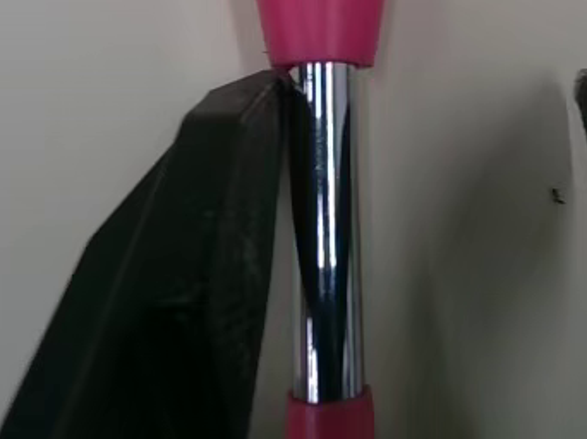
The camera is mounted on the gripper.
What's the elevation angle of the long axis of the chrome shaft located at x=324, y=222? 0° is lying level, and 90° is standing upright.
5°
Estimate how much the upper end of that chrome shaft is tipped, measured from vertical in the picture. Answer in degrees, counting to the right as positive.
-2
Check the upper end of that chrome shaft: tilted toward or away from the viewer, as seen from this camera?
toward
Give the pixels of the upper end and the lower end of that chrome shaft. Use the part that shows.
x=318, y=62 and x=331, y=401
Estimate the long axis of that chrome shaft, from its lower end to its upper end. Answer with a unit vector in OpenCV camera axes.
x=-0.05, y=-0.98, z=-0.17
